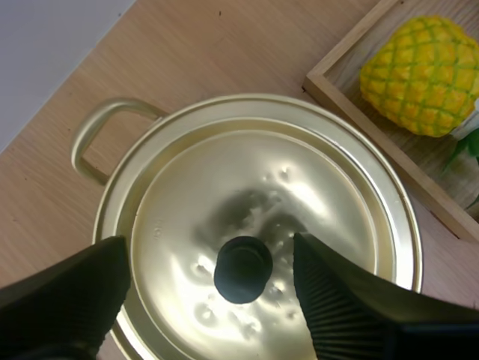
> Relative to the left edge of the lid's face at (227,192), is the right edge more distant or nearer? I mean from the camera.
nearer
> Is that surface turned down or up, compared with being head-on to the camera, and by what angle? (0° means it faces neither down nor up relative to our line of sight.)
down by 2°
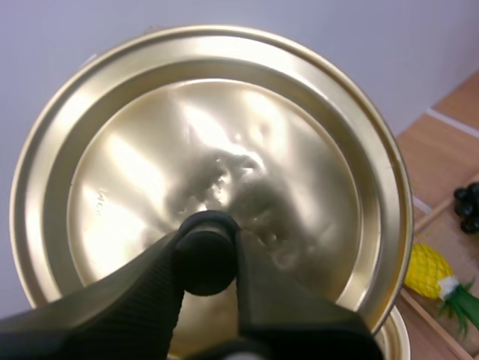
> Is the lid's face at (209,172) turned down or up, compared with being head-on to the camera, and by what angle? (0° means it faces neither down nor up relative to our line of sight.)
down by 1°
